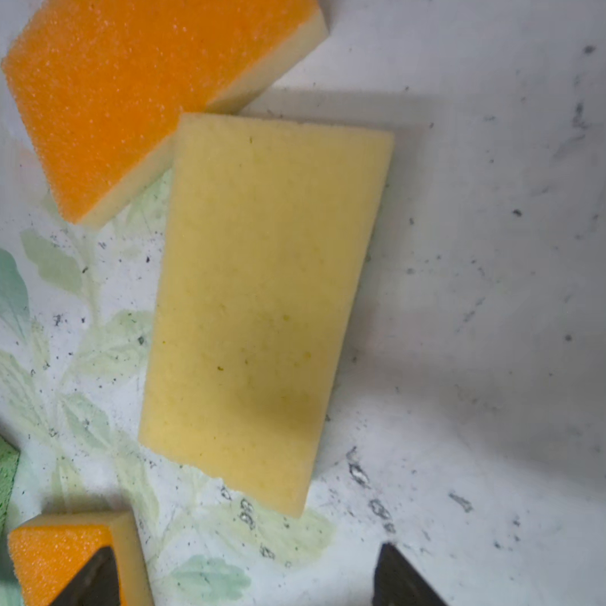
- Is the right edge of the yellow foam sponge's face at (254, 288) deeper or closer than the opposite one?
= closer
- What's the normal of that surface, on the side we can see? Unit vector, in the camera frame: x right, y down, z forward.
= (-0.29, 0.06, -0.95)
